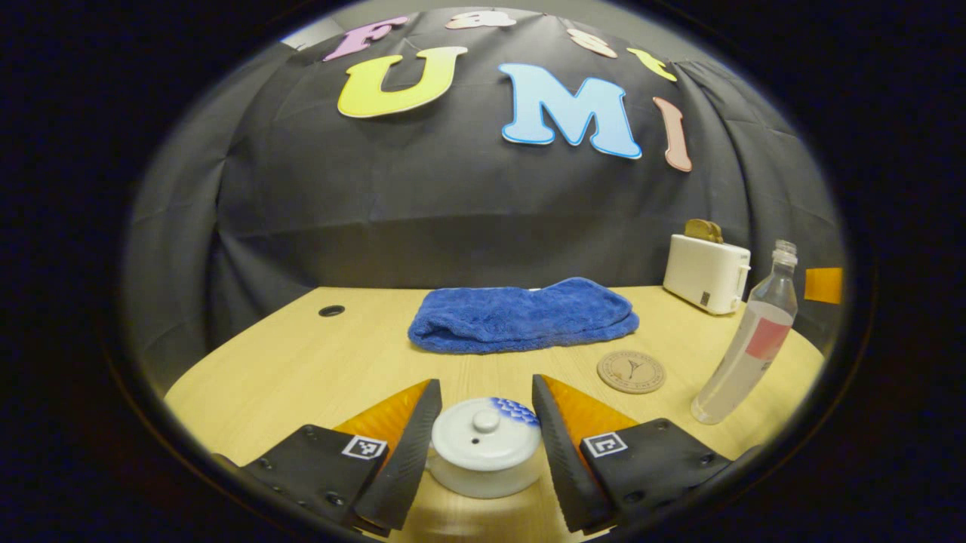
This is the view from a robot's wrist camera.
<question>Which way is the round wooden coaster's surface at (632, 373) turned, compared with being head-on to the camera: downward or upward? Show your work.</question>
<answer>Normal (right, down, forward): [-0.03, -0.96, -0.29]
Result: upward</answer>
